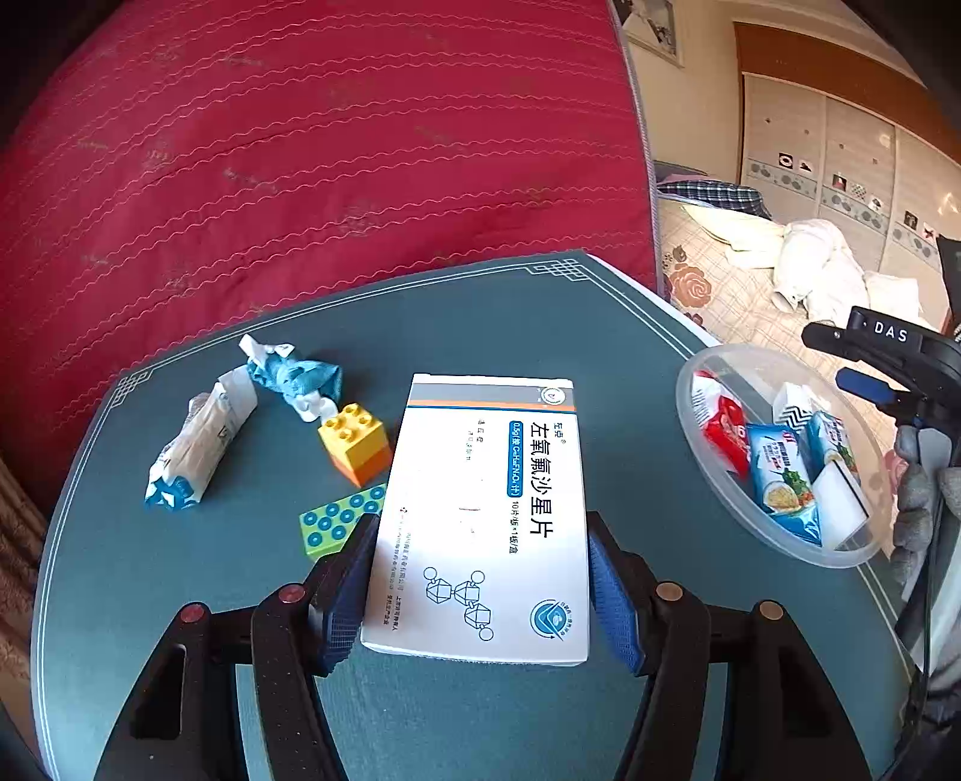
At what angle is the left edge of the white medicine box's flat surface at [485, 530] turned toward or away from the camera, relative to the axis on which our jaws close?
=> 1 degree away
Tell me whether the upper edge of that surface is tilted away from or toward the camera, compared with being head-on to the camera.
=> away
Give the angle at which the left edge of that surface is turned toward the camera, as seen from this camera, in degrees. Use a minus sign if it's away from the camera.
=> 0
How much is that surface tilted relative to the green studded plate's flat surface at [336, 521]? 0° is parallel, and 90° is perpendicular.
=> 8 degrees
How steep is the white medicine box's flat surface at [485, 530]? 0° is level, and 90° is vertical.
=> 9 degrees
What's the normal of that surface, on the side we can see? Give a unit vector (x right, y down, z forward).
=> x=-0.01, y=-0.65, z=-0.76
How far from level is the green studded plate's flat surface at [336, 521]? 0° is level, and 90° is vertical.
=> 1 degree
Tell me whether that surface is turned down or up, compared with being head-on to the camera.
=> up
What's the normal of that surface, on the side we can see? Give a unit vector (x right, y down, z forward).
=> x=-0.02, y=-0.75, z=-0.66
